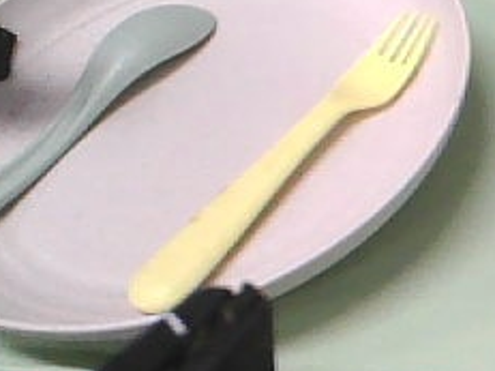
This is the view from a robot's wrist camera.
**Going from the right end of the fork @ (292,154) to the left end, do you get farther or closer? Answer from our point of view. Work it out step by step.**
Ends: left (137,306); right (432,17)
Axis, right to left (right, down, forward): (-0.63, 0.63, -0.46)
Result: closer

